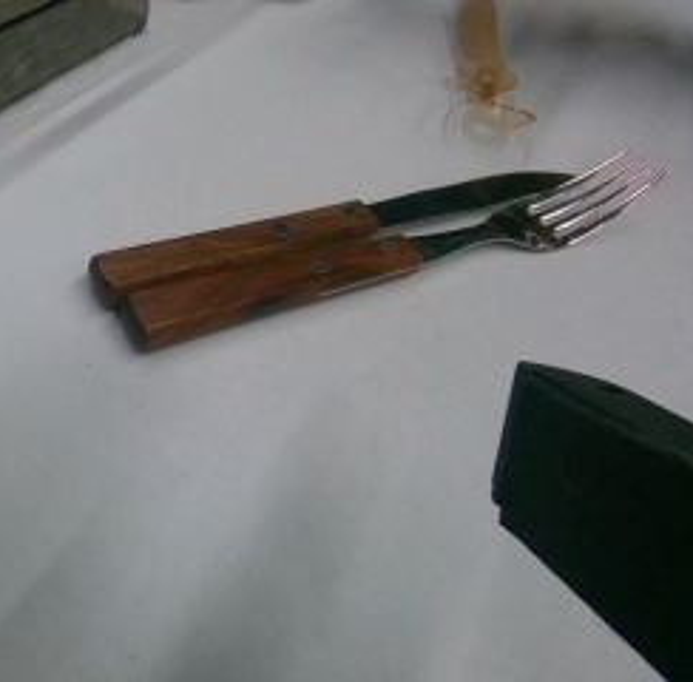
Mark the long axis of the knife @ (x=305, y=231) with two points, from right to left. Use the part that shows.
(x=568, y=173) and (x=89, y=279)

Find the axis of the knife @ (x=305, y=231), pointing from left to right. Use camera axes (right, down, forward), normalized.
(0.73, -0.24, 0.63)

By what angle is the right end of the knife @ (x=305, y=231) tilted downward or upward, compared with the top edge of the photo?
12 degrees up

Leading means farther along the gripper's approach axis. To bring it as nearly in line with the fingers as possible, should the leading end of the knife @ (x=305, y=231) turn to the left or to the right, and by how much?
Turn it 65 degrees left

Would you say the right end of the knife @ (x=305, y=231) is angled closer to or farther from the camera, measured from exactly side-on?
Farther

